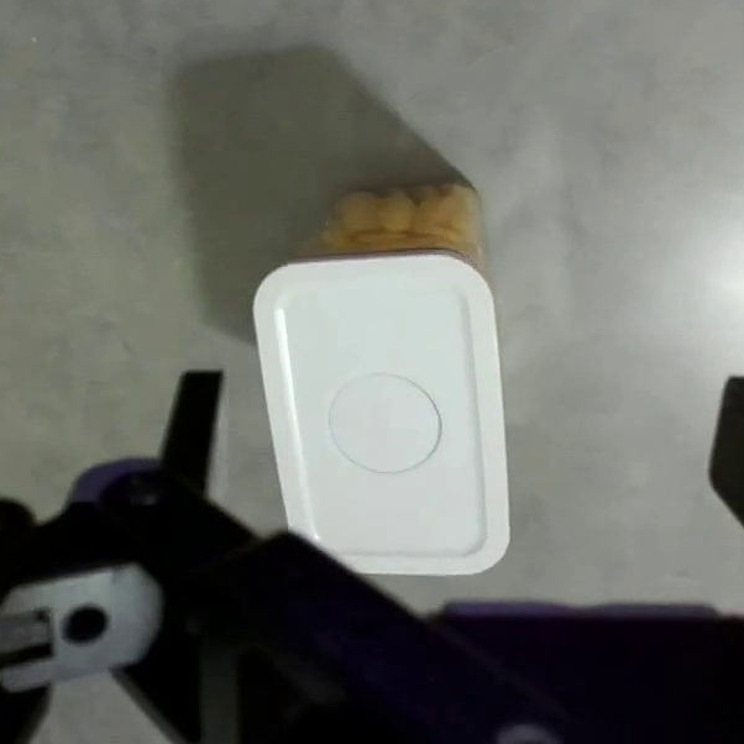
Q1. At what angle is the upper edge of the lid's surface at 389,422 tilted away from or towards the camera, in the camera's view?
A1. Towards the camera by 26 deg.

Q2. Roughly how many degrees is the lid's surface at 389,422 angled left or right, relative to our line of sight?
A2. Left by 7 deg.

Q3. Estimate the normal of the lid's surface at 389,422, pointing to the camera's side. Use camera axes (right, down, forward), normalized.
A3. [-0.13, 0.39, -0.91]

